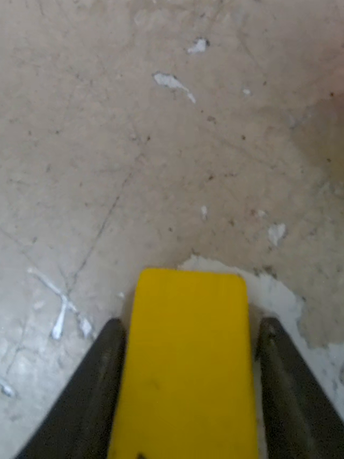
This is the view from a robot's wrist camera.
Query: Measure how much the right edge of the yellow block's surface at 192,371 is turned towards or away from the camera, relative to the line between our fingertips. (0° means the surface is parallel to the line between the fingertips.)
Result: away by 1°
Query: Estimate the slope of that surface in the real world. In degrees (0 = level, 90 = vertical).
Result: 34°
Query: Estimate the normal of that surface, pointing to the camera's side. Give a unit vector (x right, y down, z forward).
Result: (-0.01, -0.42, -0.91)
